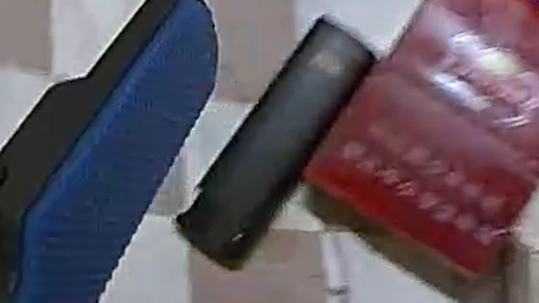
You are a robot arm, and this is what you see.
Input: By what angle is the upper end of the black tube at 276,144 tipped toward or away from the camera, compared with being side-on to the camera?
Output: 0 deg.
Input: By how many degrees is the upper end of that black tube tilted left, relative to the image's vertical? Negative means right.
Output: -33
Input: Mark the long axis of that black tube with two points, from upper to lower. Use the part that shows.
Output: 351,30 and 203,256
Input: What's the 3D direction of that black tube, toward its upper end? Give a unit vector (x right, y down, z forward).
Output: (0.55, -0.84, -0.02)
